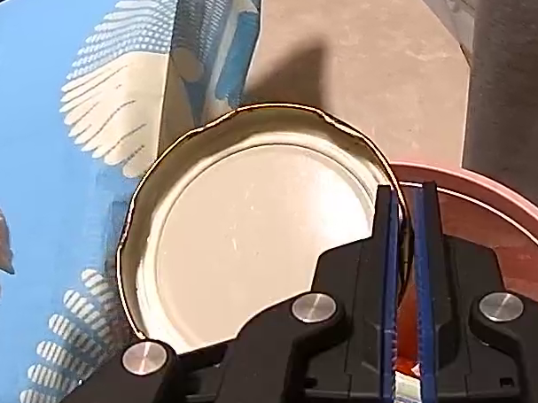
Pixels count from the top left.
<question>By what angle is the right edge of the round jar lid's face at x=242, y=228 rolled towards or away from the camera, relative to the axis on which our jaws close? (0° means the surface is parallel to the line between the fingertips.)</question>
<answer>Towards by 4°</answer>
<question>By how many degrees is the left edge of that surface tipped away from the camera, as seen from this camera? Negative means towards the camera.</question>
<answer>20</answer>
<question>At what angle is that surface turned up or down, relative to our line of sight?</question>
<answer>Up by 21°</answer>
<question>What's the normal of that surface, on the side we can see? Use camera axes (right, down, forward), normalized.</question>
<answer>x=-0.29, y=-0.38, z=-0.88</answer>
